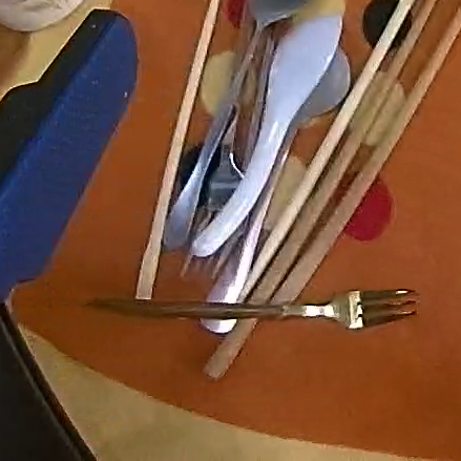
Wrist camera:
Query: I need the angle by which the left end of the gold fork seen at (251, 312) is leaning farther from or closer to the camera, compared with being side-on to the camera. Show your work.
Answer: Ends: left (85, 300); right (416, 303)
Axis, right to left (right, down, forward): [-0.96, 0.04, 0.28]
Result: 16 deg farther from the camera
